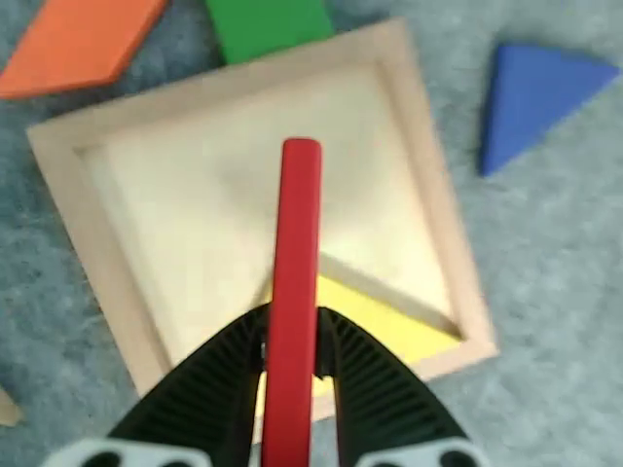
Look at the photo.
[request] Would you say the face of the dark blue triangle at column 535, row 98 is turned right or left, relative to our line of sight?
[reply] right
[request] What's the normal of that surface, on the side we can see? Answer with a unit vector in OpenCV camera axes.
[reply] x=0.11, y=0.10, z=-0.99
